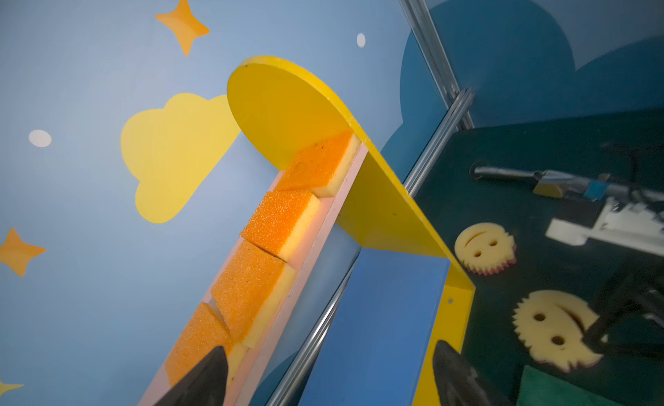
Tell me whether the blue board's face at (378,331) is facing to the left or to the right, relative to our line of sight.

left

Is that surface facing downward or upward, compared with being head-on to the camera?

up

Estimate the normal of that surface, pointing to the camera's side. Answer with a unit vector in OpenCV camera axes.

[-0.63, -0.59, -0.50]

